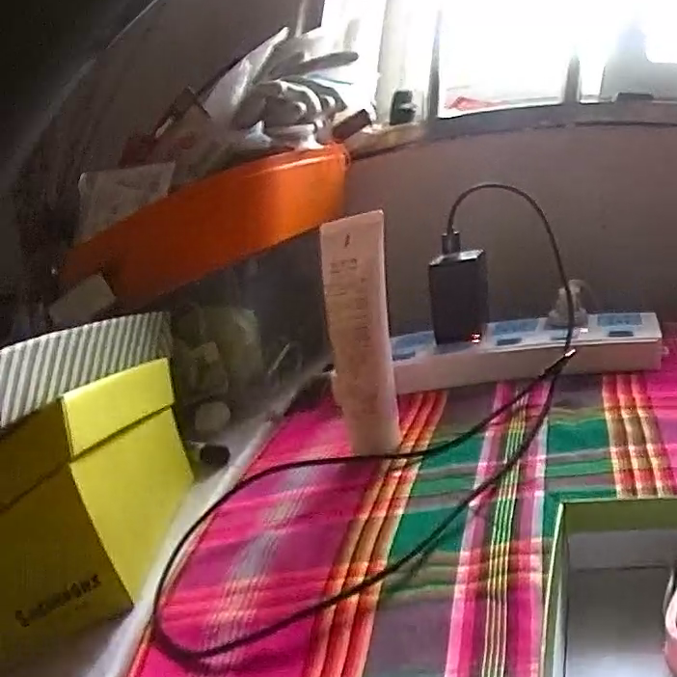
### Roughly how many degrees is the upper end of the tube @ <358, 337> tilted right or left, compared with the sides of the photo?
left by 7 degrees

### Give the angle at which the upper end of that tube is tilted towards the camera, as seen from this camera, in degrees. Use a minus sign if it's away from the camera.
10

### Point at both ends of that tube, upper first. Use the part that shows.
<348, 217> and <380, 457>

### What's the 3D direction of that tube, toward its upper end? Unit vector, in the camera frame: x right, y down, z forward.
(-0.22, -0.96, -0.15)

